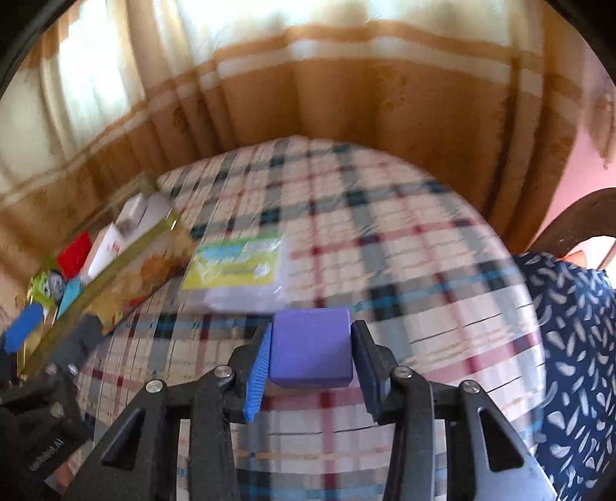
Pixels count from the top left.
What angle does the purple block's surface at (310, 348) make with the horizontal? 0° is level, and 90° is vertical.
8°

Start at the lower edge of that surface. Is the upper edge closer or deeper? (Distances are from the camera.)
deeper

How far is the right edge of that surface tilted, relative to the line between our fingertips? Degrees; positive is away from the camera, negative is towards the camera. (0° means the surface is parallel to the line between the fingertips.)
-5

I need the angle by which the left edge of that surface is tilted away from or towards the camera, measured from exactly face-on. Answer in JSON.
{"direction": "away", "degrees": 5}

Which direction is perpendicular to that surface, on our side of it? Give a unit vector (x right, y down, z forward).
x=-0.09, y=-0.66, z=-0.75

